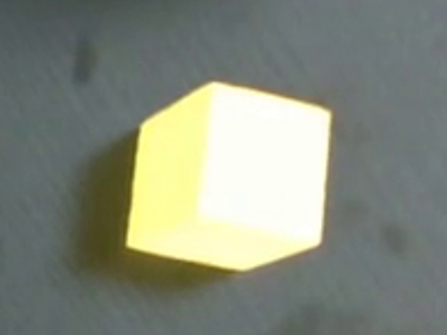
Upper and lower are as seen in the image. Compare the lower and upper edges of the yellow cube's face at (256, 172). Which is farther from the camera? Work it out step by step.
Normal (right, down, forward): x=0.54, y=-0.25, z=-0.80
Result: upper
